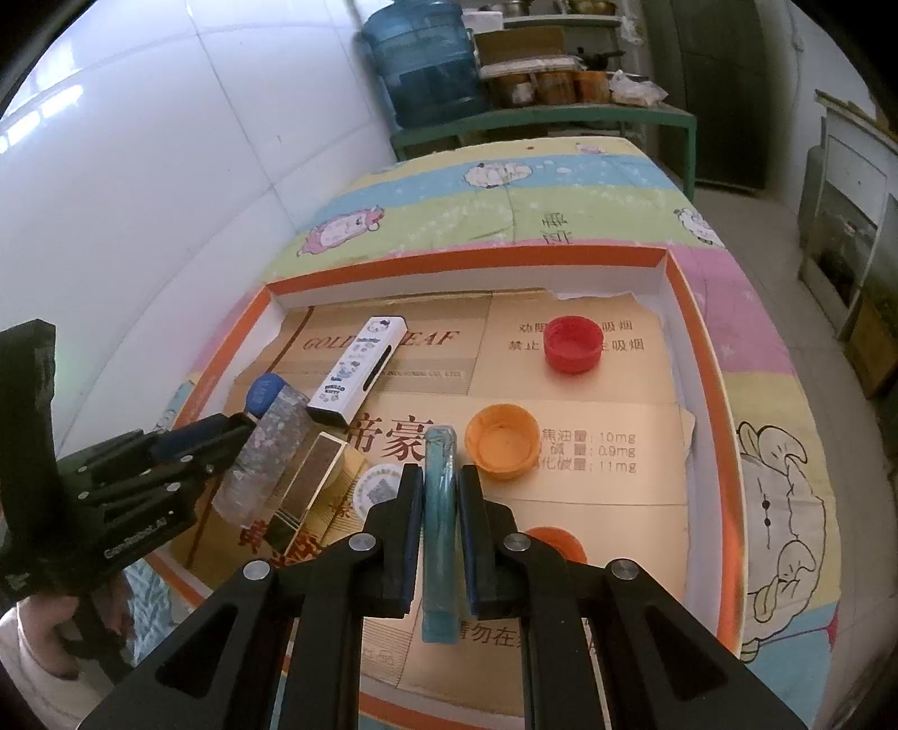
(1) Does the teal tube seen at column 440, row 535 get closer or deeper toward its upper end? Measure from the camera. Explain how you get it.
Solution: Ends: upper column 440, row 426; lower column 440, row 643
Axis, lower to upper (right, down, forward): (-0.01, -0.81, 0.59)
Result: Deeper
